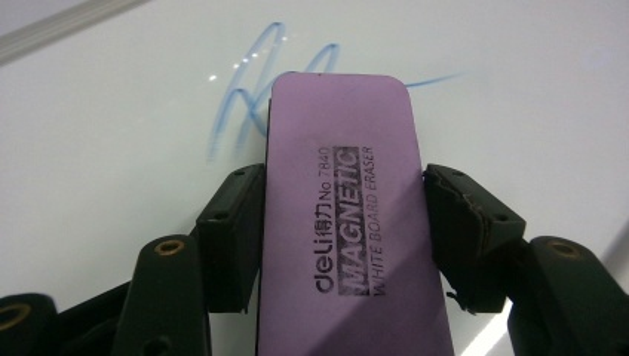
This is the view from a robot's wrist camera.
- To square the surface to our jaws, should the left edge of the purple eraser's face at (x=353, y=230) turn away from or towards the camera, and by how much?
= turn it away from the camera by 2 deg
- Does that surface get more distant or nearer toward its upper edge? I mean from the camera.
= more distant
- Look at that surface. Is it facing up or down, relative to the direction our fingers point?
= up
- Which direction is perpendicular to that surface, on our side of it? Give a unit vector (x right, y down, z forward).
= [0.04, -0.42, -0.91]
